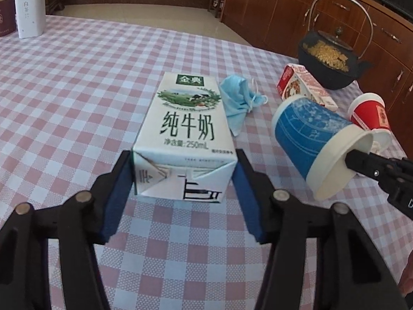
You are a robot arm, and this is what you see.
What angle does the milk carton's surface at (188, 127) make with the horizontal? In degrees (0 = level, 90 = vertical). 5 deg
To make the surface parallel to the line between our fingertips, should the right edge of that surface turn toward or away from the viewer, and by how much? turn it toward the viewer by 4 deg
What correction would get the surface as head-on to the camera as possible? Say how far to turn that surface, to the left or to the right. turn it to the left by 8 deg
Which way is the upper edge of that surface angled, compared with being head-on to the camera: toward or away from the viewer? away from the viewer
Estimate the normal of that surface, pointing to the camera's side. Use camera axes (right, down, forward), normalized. (0.15, -0.66, -0.74)
